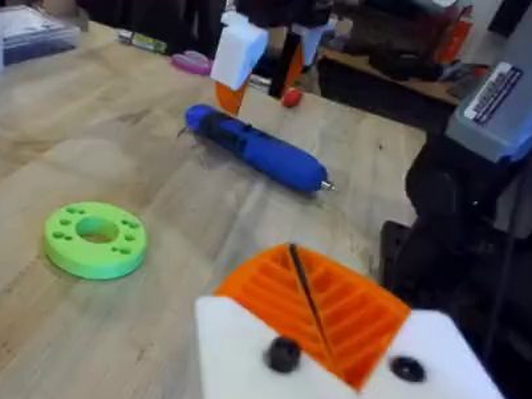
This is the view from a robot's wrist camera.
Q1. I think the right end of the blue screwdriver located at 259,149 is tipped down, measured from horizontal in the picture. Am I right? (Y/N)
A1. Y

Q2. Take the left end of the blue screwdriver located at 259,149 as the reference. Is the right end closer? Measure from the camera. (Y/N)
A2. Y

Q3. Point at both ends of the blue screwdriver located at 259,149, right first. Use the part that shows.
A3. 333,189 and 187,110

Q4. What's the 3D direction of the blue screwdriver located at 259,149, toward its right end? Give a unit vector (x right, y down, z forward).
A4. (0.79, 0.48, -0.38)

